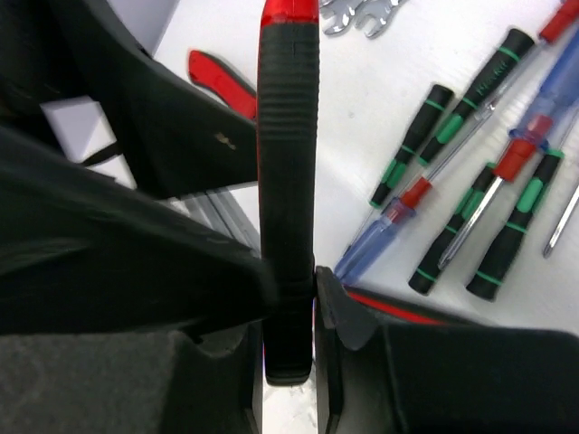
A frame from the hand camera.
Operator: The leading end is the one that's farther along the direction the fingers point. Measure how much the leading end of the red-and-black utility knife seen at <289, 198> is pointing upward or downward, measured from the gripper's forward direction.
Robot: Upward by 58°.
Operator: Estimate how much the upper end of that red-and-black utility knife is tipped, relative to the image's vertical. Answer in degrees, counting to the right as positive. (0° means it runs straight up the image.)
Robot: -1
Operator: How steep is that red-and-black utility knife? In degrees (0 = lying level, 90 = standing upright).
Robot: 18°.
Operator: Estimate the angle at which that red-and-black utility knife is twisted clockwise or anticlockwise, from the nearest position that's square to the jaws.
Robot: Anticlockwise by 1°.
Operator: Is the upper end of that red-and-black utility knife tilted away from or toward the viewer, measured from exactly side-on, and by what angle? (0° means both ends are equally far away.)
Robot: Toward the viewer by 16°.
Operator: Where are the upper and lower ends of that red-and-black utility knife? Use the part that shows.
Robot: <285, 0> and <293, 384>
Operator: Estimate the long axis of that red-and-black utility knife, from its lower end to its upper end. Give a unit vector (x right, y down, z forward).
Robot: (-0.02, -0.96, -0.27)
